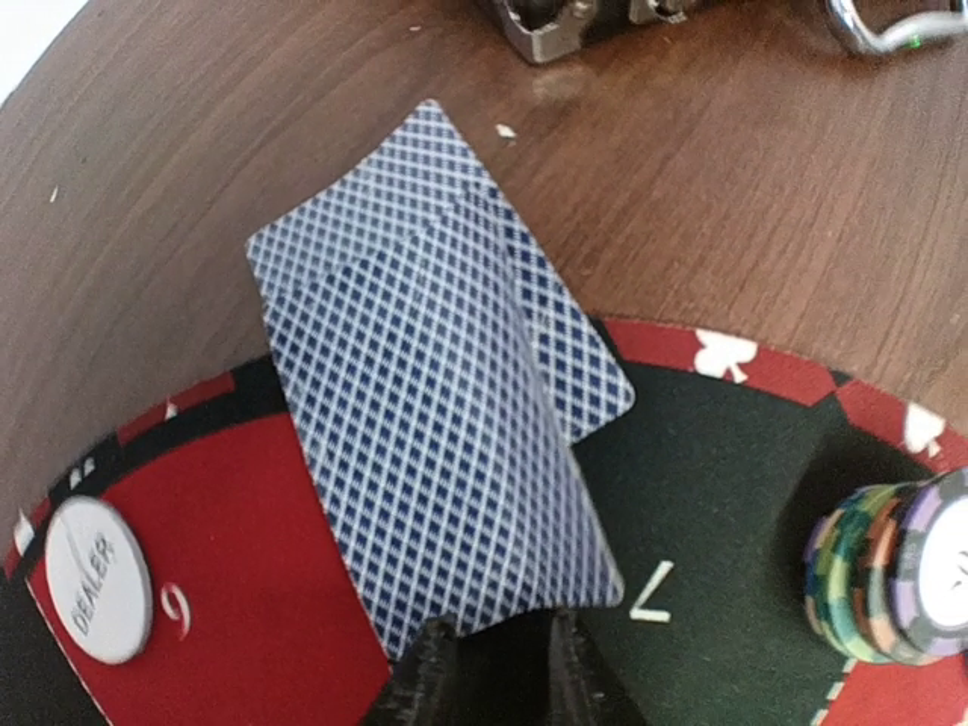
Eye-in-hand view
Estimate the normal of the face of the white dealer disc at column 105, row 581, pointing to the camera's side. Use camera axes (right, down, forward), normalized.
x=-0.09, y=-0.18, z=-0.98
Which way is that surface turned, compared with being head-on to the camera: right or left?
Left
